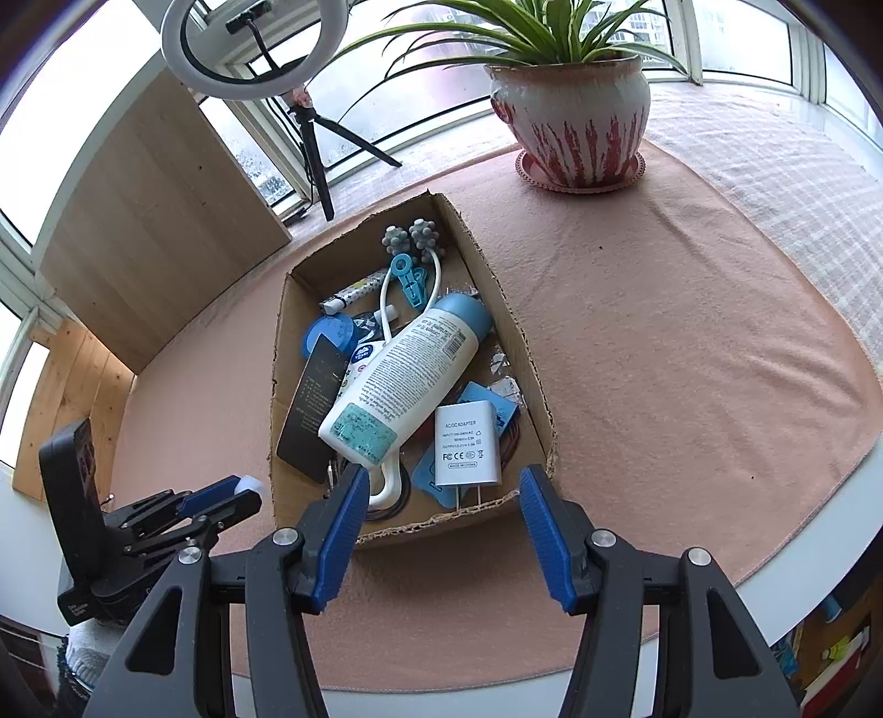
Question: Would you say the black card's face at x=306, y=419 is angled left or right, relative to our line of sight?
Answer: Right

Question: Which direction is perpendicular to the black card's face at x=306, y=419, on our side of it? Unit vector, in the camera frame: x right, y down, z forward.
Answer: (0.88, -0.06, -0.46)

